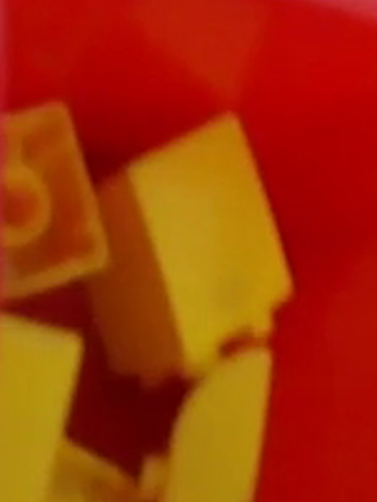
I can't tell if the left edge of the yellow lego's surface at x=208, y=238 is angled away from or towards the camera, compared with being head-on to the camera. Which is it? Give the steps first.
Normal (right, down, forward): (0.52, -0.15, -0.84)
Result: Towards the camera.
